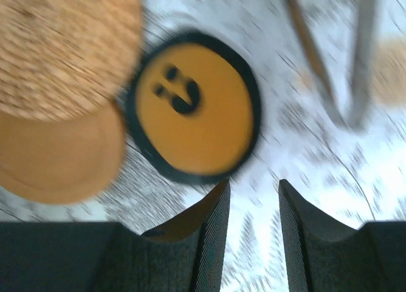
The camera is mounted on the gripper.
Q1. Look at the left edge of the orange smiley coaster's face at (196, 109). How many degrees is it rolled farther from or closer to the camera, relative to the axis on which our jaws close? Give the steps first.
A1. Normal (right, down, forward): [-0.17, 0.24, -0.95]
Line between the fingertips: [0.98, 0.00, -0.21]
Result: 2 deg closer to the camera

